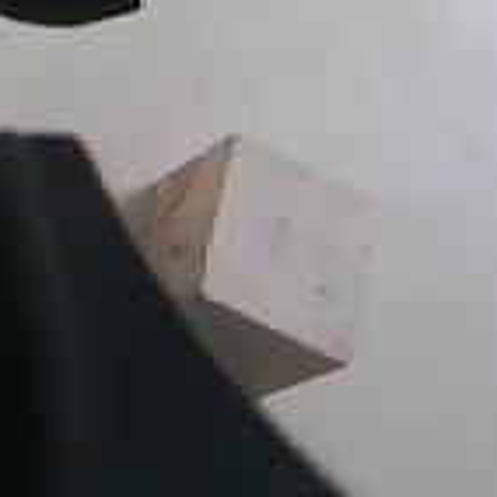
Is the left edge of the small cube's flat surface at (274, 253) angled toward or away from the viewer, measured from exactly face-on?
Toward the viewer.
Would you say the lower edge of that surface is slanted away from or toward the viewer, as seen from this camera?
Toward the viewer.
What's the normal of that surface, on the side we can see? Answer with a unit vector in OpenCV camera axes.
x=0.47, y=-0.24, z=-0.85
